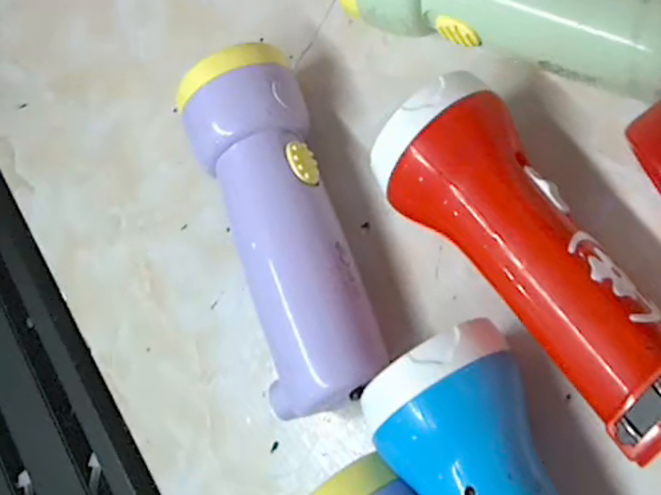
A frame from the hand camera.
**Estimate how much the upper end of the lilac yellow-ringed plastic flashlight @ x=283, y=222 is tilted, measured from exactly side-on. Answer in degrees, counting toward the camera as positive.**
-19

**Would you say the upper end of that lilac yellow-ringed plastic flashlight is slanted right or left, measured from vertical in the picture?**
left

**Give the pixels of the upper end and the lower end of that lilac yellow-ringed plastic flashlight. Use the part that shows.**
x=224, y=49 and x=345, y=402

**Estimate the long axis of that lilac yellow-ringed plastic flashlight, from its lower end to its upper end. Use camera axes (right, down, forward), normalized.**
x=-0.35, y=-0.89, z=0.27

